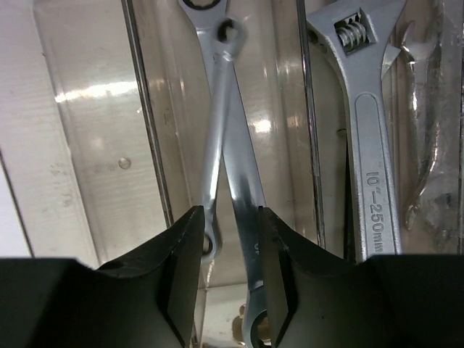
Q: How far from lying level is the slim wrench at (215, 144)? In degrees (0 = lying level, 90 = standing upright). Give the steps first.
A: Ends: lower (205, 262); upper (227, 17)
Axis, upper to lower (right, down, forward): x=-0.09, y=1.00, z=0.00
Up: x=0.03, y=0.21, z=-0.98
Result: 12 degrees
